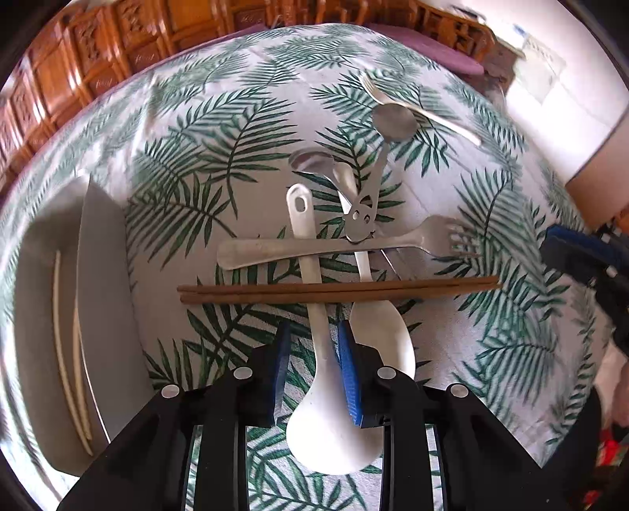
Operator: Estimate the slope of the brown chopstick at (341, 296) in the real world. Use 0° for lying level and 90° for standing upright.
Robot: 2 degrees
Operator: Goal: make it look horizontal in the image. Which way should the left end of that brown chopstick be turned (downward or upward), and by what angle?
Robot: turn it up by 2 degrees
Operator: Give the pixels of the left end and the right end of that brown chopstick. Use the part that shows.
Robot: (180, 298) and (500, 285)
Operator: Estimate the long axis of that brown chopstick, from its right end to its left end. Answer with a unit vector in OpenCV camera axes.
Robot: [-1.00, 0.03, 0.01]
